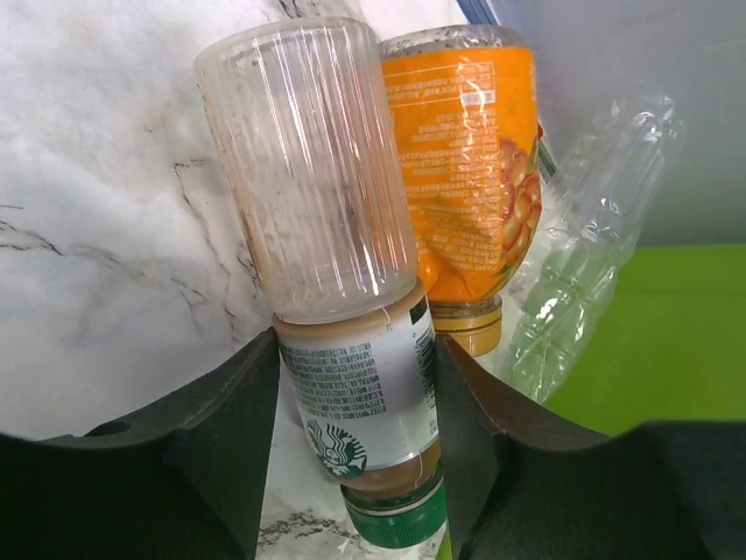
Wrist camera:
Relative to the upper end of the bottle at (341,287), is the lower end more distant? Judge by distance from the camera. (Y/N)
Y
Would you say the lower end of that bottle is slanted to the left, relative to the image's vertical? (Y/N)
N
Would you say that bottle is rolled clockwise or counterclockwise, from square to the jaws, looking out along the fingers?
CCW
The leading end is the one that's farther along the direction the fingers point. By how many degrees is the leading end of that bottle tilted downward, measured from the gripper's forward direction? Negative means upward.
-60
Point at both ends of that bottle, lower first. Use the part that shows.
(403,547) and (278,23)
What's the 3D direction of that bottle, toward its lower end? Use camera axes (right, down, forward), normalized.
(0.20, 0.93, 0.32)
